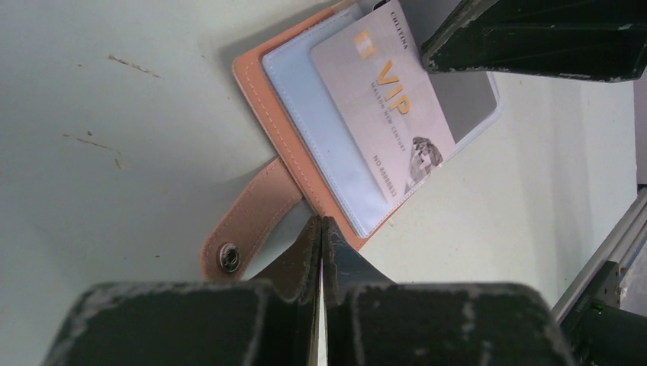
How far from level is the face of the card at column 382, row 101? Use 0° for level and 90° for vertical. 8°
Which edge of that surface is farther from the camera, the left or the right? Right
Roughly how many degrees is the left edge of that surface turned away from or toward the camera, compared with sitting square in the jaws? 28° toward
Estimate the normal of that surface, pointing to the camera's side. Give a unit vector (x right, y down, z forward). [0.46, 0.11, -0.88]
